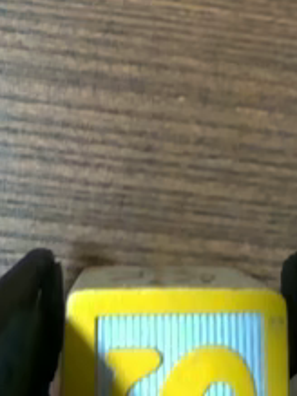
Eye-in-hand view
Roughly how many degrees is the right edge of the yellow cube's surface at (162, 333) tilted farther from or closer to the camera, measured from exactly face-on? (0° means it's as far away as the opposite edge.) Farther by 2 deg.
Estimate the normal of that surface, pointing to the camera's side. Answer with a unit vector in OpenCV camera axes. [0.01, 0.02, -1.00]
